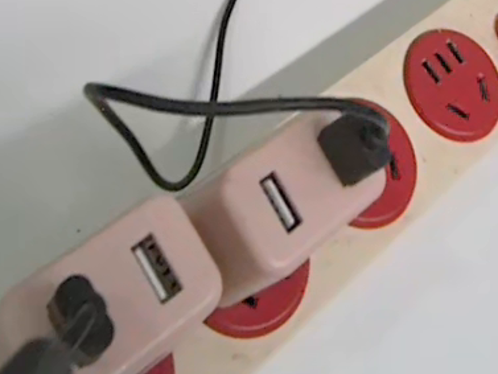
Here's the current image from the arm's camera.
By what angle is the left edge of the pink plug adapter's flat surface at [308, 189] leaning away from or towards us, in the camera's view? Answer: Towards by 23 degrees.
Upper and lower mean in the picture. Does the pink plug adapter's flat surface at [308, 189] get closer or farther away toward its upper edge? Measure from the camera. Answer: Farther away.
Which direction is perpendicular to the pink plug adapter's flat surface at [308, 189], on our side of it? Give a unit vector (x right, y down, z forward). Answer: x=0.33, y=-0.20, z=-0.92
